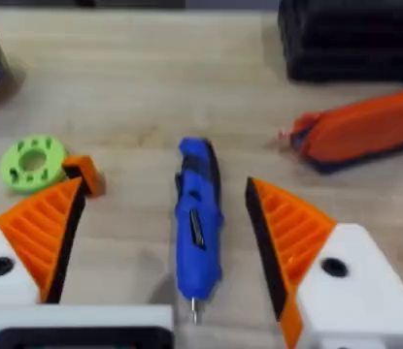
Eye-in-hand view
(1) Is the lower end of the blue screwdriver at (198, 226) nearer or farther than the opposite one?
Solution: nearer
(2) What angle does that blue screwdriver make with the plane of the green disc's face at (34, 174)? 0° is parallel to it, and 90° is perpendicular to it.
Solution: 0 degrees
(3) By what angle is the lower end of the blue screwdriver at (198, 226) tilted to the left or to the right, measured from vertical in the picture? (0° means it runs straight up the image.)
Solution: left by 1 degree
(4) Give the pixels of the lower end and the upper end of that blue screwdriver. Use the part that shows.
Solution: (196, 323) and (200, 138)
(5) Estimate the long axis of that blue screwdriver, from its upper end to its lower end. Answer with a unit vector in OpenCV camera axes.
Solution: x=-0.01, y=0.86, z=-0.51
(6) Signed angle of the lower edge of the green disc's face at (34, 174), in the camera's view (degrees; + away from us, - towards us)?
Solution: -33
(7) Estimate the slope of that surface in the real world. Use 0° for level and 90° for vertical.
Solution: 1 degree
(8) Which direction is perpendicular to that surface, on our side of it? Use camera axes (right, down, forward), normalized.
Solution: x=0.02, y=-0.50, z=-0.86
